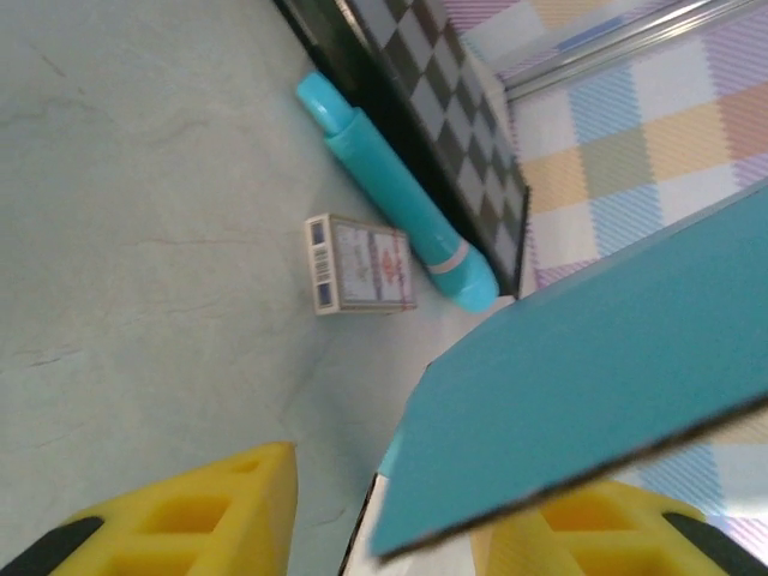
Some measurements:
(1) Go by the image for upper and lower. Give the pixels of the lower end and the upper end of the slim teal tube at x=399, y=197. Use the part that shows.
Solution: x=487, y=308 and x=305, y=78
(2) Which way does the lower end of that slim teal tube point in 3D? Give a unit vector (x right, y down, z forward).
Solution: (0.58, 0.61, 0.54)
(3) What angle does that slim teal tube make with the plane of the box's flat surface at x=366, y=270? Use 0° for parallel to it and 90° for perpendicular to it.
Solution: 3 degrees
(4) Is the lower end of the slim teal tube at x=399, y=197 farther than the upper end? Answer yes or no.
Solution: Yes
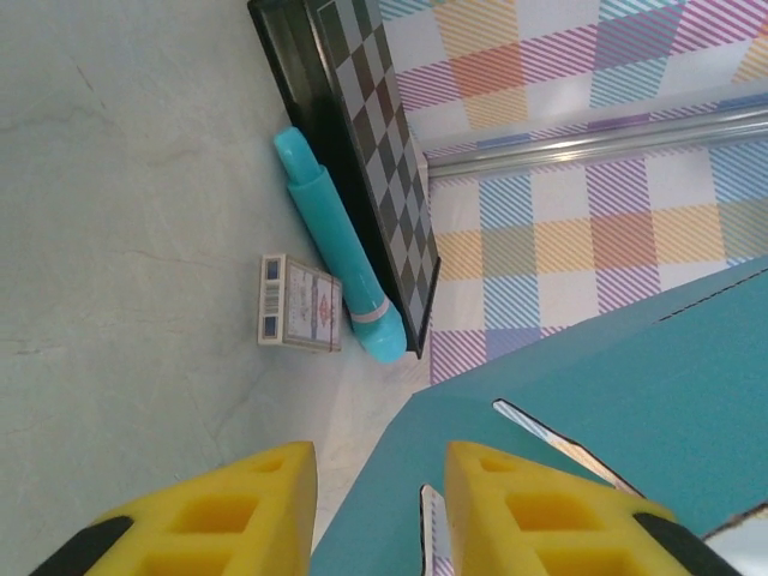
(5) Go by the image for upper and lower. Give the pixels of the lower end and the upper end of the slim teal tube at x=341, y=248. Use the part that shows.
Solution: x=395, y=360 and x=284, y=129
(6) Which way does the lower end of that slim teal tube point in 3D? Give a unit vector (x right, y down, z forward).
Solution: (0.33, 0.74, 0.59)
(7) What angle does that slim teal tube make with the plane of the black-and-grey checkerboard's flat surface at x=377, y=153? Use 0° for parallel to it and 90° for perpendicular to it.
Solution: 4 degrees
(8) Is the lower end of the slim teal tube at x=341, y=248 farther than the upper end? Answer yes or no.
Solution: Yes
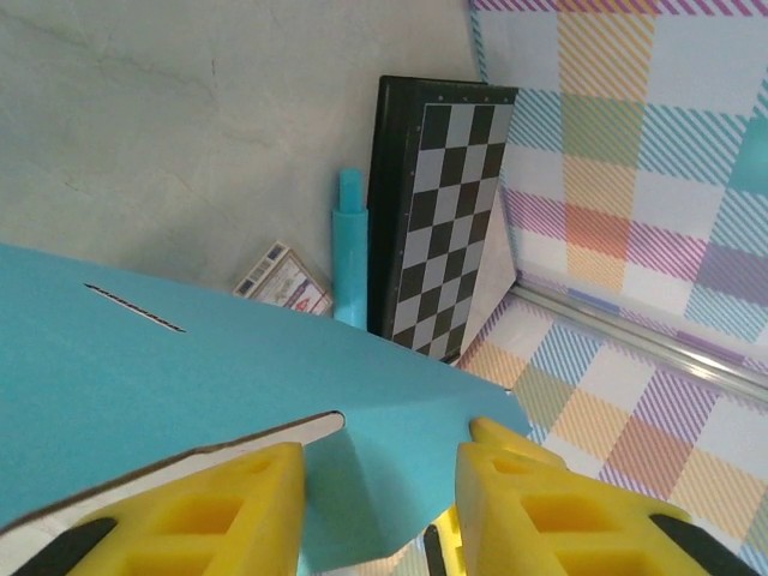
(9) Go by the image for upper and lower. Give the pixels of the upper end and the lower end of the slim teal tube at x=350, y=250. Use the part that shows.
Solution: x=349, y=169 and x=351, y=329
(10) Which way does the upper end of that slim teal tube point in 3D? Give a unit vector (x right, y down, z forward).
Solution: (0.02, -0.90, -0.43)
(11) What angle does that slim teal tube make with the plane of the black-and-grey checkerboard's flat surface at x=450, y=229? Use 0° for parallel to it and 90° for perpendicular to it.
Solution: 5 degrees
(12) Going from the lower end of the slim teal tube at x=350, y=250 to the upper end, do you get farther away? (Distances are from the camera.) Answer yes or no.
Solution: No
